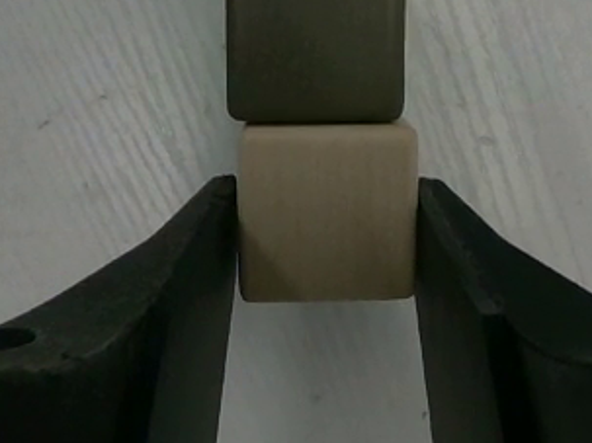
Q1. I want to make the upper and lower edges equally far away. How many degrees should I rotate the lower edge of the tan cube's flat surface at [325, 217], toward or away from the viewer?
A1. turn it 17 degrees toward the viewer

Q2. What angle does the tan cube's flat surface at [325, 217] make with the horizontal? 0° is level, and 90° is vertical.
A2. 2 degrees

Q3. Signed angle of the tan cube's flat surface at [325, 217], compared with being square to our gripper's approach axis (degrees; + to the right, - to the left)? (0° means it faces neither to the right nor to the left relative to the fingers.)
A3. 3

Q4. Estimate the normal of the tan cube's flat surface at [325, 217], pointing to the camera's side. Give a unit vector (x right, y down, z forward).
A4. [-0.01, 0.30, -0.95]

